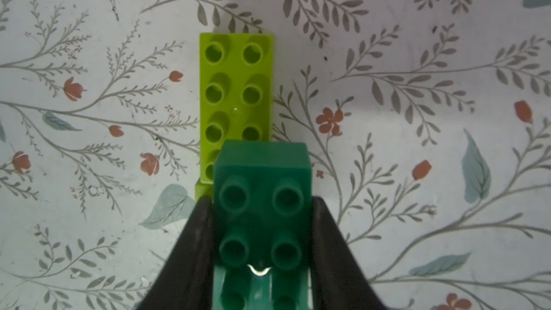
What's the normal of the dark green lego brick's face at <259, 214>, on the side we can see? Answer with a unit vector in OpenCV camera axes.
(0.03, 0.32, -0.95)
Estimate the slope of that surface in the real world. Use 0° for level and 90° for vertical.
7°
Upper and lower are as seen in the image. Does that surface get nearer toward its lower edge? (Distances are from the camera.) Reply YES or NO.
NO
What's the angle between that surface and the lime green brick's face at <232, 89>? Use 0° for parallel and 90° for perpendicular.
3°
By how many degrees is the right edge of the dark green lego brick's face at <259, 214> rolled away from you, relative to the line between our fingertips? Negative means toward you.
0
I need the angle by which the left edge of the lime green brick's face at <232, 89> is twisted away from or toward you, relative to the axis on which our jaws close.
away by 3°
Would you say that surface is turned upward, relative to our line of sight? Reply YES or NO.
NO
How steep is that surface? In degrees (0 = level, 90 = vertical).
4°
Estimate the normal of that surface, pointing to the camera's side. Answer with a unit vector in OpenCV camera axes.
(-0.01, 0.36, -0.93)
